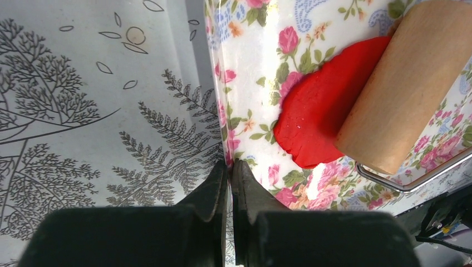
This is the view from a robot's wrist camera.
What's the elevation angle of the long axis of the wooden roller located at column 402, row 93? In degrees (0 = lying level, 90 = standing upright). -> 4°
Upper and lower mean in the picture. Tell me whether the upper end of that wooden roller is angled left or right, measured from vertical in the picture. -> right
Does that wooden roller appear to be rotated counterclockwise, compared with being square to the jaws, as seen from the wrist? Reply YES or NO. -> NO
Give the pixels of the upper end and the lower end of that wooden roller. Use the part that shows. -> column 455, row 1 and column 363, row 165
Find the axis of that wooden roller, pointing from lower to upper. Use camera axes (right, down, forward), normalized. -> x=0.33, y=-0.90, z=-0.27
